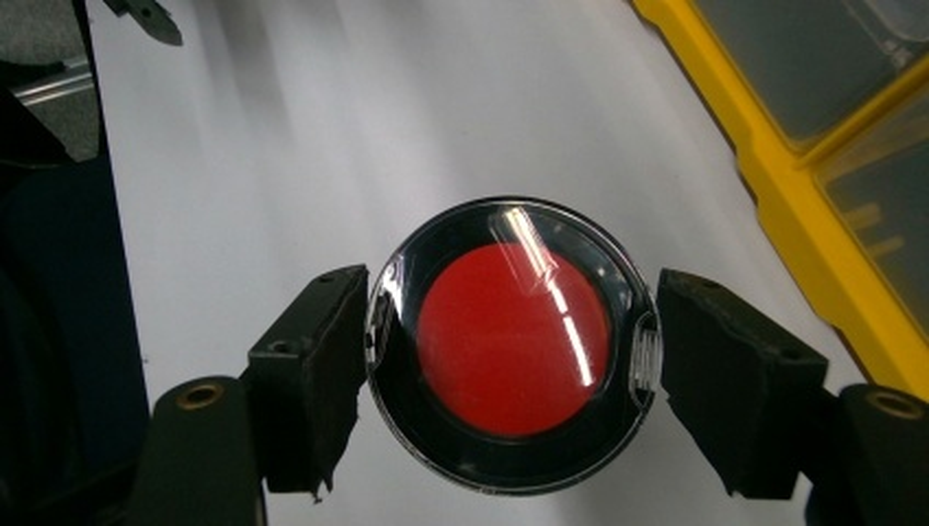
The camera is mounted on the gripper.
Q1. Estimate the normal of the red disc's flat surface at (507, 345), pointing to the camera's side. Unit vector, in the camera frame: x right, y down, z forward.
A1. x=-0.01, y=-0.26, z=-0.97

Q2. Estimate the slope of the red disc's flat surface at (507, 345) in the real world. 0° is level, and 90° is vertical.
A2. 3°

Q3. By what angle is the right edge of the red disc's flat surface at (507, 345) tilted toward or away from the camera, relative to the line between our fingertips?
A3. Toward by 1°

